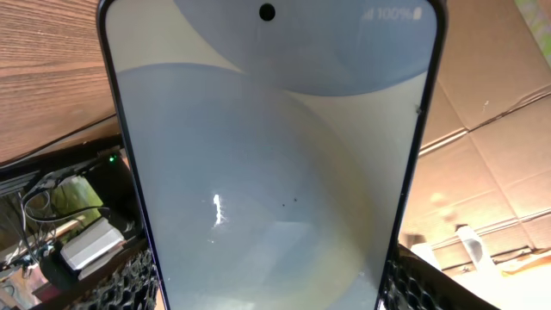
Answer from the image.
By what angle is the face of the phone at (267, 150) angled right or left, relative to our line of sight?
Left by 2 degrees.

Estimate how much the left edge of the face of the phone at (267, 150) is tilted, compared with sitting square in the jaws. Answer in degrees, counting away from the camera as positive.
0

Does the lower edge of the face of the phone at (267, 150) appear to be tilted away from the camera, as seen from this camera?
Yes.

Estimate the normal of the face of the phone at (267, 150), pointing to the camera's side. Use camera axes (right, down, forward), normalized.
(-0.01, 0.38, -0.93)

